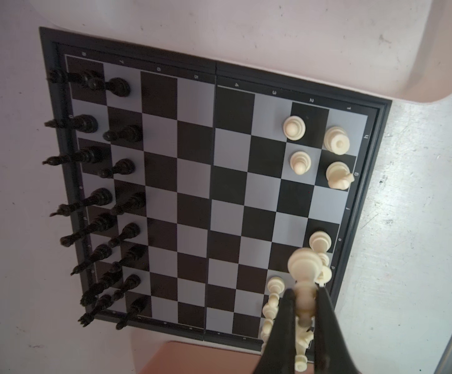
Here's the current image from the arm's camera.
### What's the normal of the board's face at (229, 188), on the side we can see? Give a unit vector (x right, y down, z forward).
x=-0.36, y=0.31, z=-0.88

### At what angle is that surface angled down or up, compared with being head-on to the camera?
down by 19 degrees

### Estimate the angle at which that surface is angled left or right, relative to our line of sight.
left by 22 degrees

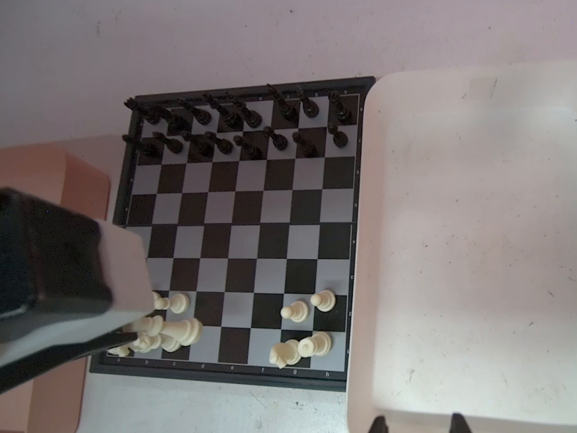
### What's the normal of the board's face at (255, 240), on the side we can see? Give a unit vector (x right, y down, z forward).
x=-0.51, y=-0.26, z=-0.82

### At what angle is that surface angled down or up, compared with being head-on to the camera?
up by 14 degrees

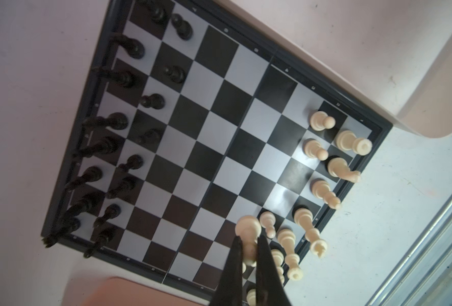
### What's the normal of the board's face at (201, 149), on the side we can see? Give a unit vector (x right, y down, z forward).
x=-0.07, y=0.25, z=-0.97

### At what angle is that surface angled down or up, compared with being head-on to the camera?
down by 13 degrees

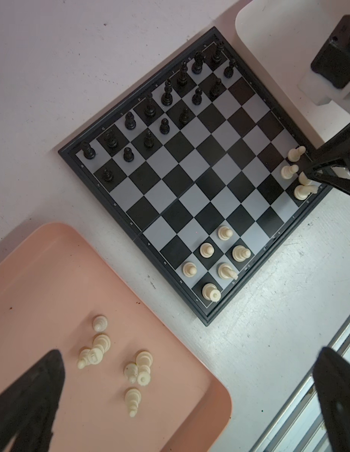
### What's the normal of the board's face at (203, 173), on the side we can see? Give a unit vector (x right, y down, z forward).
x=0.11, y=-0.09, z=-0.99

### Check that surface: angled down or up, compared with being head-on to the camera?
up

